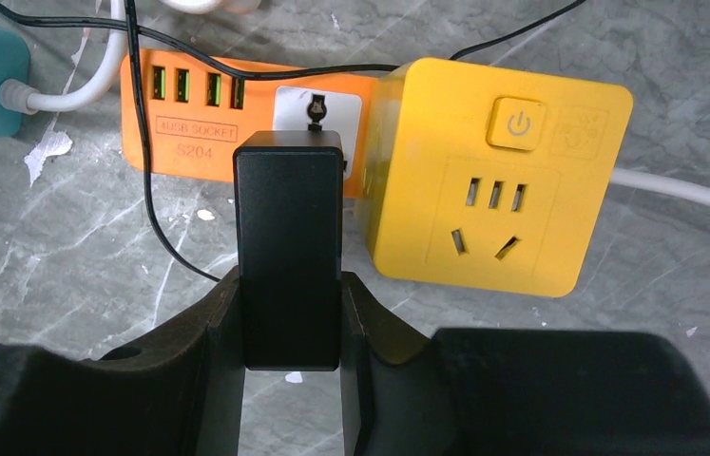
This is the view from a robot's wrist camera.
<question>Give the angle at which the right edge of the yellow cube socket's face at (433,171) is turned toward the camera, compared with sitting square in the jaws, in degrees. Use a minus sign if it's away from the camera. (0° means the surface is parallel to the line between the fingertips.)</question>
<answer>1</answer>
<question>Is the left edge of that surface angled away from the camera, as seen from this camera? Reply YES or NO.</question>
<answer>NO</answer>
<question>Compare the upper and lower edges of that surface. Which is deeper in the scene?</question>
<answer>Lower</answer>
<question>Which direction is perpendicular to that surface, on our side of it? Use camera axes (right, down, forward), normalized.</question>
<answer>(0.07, 0.29, -0.95)</answer>
